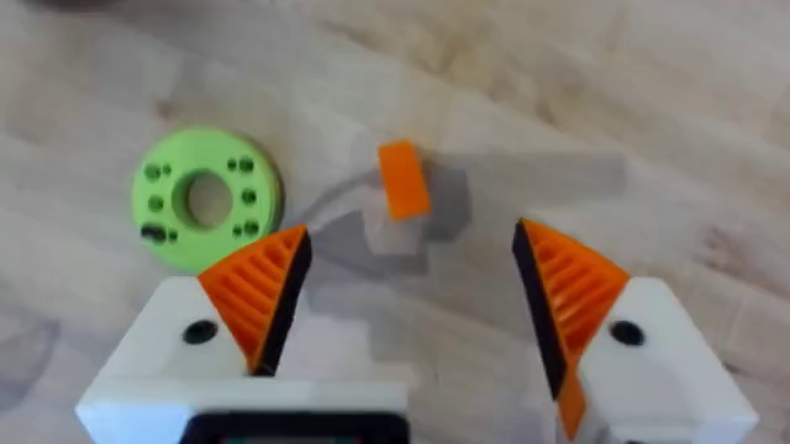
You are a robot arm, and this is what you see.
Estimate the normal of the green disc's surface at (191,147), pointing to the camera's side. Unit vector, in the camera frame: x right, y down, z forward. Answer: x=0.00, y=0.06, z=-1.00
